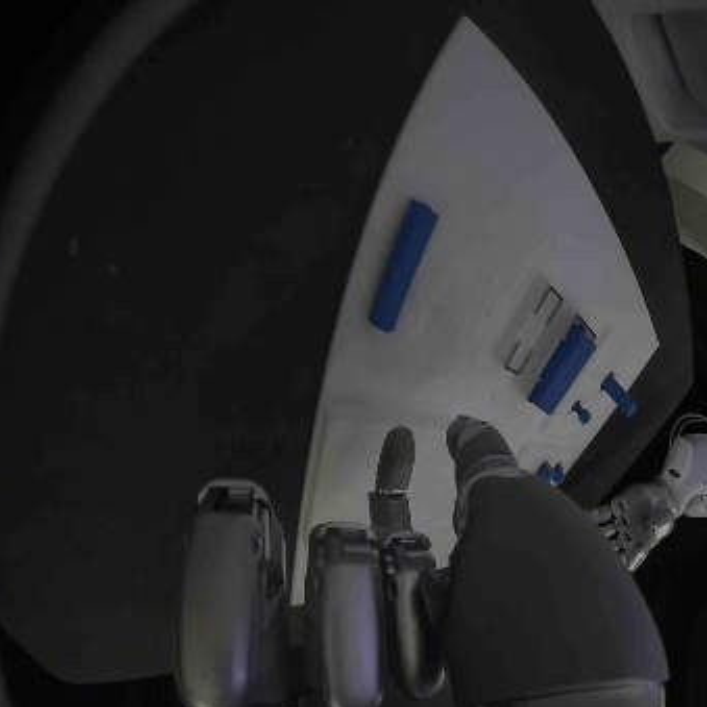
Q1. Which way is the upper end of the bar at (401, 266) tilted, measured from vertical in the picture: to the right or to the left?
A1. to the right

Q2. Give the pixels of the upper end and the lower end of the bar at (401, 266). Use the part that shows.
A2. (426, 204) and (379, 329)

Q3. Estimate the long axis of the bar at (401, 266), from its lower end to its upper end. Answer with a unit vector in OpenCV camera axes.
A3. (0.31, -0.88, -0.35)

